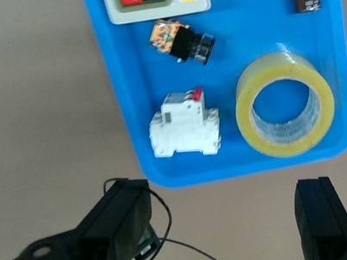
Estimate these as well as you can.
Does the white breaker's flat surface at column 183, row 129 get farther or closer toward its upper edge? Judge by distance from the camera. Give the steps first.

Normal (right, down, forward): (-0.09, 0.42, -0.90)
Result: closer

